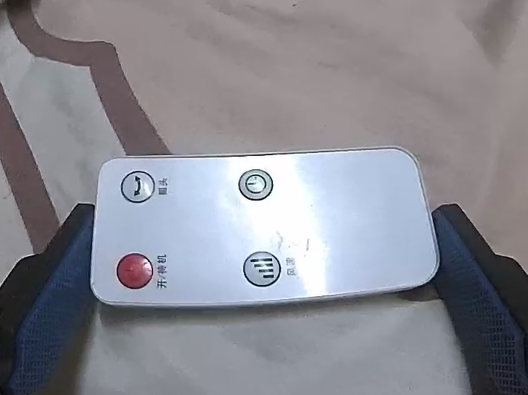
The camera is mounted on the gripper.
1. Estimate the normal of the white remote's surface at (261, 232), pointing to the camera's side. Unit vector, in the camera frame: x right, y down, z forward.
[0.02, -0.35, -0.94]
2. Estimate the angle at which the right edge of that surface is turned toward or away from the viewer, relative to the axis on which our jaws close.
away from the viewer by 1°
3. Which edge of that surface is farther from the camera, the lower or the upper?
the upper edge
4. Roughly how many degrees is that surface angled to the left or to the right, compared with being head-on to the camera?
to the right by 1°
